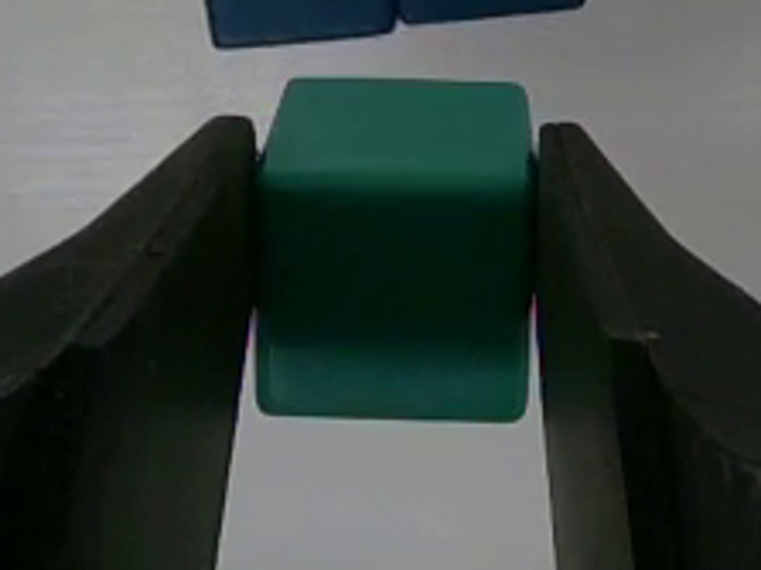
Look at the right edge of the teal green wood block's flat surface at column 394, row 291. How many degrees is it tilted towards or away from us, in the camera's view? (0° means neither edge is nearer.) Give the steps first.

Normal (right, down, forward): x=-0.06, y=0.42, z=-0.90
Result: 3° towards

